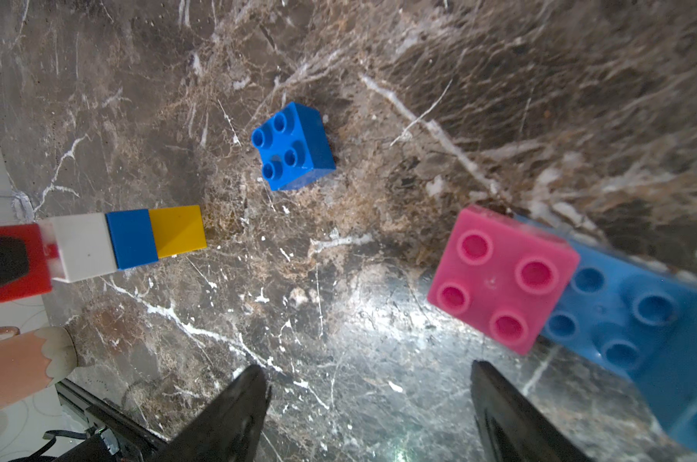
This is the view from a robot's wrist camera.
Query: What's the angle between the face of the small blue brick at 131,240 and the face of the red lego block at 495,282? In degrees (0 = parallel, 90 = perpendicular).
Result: 89 degrees
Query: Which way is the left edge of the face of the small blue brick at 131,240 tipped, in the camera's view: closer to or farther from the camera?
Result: closer
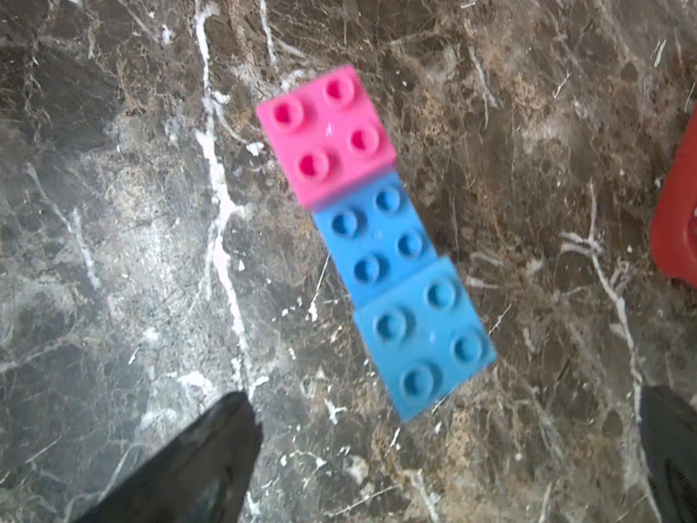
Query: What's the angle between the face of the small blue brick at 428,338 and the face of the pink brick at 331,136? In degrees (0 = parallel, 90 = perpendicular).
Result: 8 degrees
